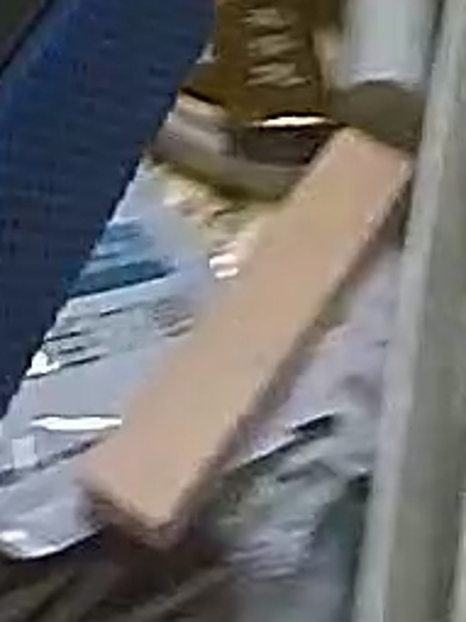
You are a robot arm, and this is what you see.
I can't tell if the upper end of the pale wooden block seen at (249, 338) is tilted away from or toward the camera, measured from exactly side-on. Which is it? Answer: away
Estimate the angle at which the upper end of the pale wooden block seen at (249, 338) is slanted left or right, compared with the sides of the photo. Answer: 36° right
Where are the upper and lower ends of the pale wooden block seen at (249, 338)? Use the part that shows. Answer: (389, 143) and (111, 528)
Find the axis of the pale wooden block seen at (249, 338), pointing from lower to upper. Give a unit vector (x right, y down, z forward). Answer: [0.54, -0.73, 0.43]
